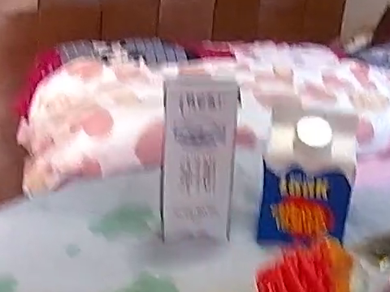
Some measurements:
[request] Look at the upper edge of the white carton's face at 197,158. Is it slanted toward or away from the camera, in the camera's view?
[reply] Toward.
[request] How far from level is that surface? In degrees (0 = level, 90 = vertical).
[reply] 89 degrees.
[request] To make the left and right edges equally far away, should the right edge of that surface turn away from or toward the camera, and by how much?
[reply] Turn it 1 degree toward the camera.
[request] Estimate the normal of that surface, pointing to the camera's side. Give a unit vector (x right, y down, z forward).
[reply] [0.01, 0.26, -0.97]
